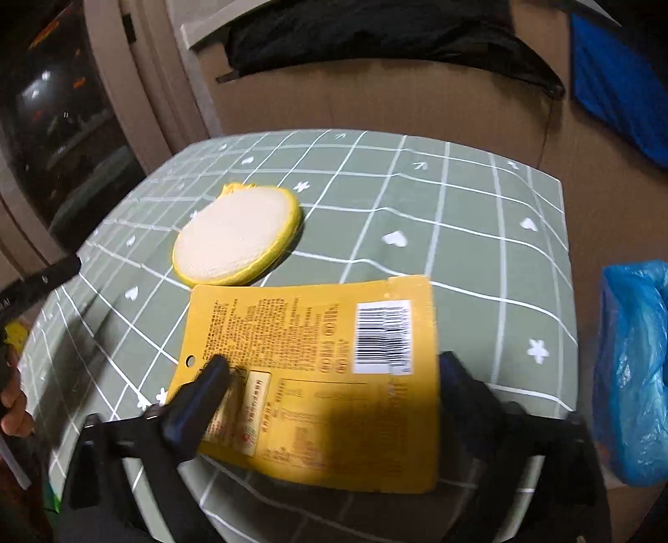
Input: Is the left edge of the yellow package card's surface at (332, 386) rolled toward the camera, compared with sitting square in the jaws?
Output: No.
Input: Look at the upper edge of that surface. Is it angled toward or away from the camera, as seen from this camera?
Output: Away from the camera.
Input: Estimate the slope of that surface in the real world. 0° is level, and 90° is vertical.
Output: 2°.
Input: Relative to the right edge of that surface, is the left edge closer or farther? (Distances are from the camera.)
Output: Farther.
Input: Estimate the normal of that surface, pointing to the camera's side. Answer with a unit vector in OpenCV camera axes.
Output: [-0.19, -0.58, -0.79]
